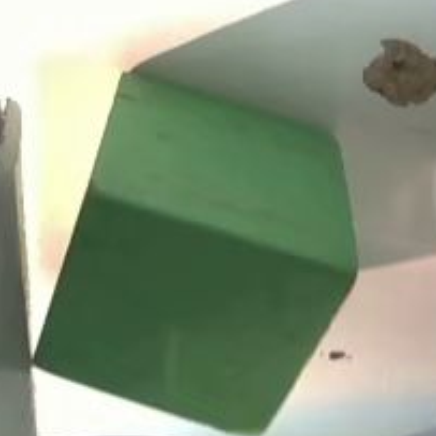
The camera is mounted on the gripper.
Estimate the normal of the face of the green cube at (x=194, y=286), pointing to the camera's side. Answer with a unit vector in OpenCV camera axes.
x=-0.01, y=0.46, z=-0.89
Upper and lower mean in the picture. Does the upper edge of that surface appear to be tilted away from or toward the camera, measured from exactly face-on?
Toward the camera.
